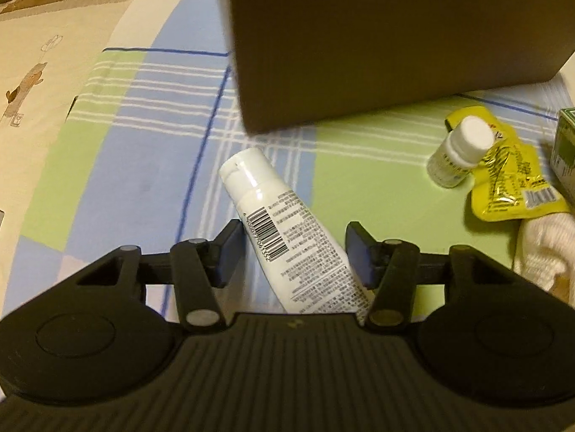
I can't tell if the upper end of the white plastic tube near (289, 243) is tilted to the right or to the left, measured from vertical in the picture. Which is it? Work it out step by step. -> Ends: upper (232, 156); lower (349, 326)
Result: Left.
